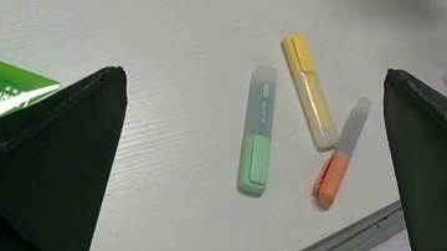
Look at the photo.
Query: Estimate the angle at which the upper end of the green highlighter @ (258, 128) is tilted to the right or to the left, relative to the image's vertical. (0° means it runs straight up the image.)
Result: 7 degrees right
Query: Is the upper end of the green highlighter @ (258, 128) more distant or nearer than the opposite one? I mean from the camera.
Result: more distant
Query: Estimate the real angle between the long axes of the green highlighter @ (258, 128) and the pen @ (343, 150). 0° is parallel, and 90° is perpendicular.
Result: 24 degrees
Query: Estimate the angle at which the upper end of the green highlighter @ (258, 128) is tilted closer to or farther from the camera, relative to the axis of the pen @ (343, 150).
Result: 9 degrees closer
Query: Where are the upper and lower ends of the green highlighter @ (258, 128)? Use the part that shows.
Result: (265, 65) and (250, 195)
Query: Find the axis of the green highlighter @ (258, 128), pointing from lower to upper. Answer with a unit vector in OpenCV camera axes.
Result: (0.15, -0.89, 0.44)
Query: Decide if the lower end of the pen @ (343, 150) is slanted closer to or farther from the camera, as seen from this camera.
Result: closer
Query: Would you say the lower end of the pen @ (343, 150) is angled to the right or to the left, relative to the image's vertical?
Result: left
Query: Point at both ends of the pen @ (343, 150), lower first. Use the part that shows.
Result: (319, 205) and (367, 98)
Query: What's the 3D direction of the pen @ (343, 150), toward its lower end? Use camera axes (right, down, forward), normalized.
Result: (-0.49, 0.67, -0.55)
